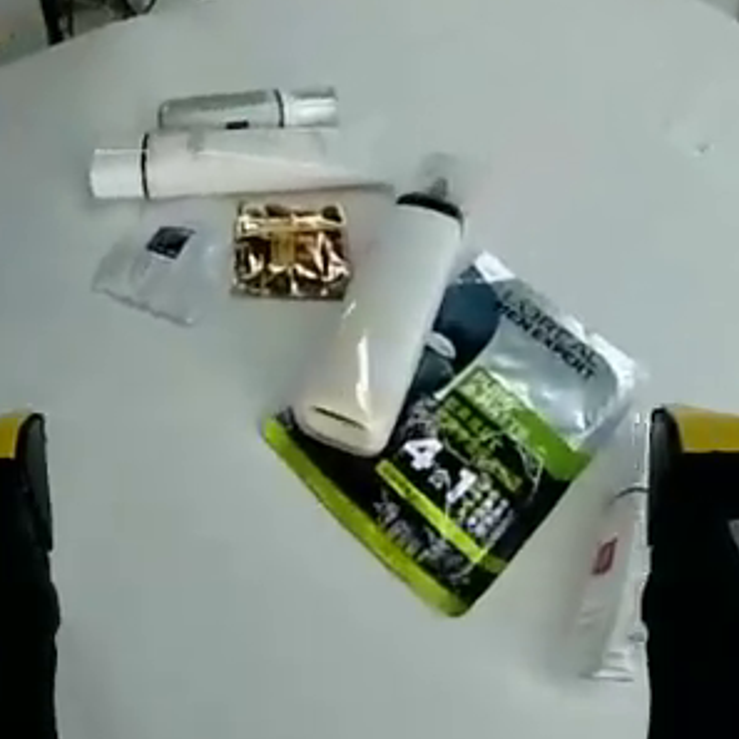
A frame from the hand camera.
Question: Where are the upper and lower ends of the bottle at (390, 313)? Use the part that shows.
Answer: (444, 178) and (332, 445)

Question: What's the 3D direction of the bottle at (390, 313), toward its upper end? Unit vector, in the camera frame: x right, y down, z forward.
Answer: x=0.34, y=-0.82, z=0.45

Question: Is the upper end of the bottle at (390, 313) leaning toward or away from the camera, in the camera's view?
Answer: Away.

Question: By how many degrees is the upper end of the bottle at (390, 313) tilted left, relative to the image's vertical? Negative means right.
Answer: -23

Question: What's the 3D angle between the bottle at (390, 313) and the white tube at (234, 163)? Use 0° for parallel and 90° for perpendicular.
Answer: 53°.

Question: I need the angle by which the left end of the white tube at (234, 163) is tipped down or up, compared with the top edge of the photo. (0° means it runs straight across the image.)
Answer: Down by 3°.

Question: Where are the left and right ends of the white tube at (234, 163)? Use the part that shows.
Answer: (89, 171) and (378, 157)

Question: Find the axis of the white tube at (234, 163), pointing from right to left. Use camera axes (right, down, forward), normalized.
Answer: x=-0.94, y=0.17, z=-0.31

